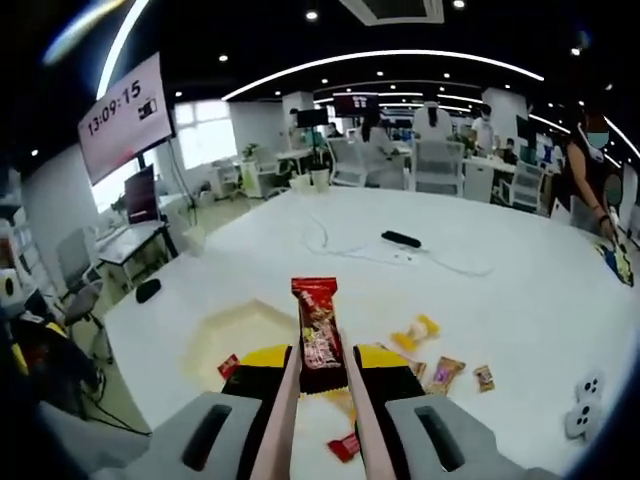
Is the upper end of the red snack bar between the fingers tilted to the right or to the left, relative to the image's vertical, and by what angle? 7° to the left
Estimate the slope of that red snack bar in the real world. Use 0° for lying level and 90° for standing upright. 5°
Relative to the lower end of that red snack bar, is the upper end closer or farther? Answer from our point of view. Farther
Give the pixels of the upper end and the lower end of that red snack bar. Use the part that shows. x=312, y=276 and x=326, y=392
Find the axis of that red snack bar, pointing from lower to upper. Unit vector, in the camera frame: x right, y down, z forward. [-0.09, -0.53, 0.84]
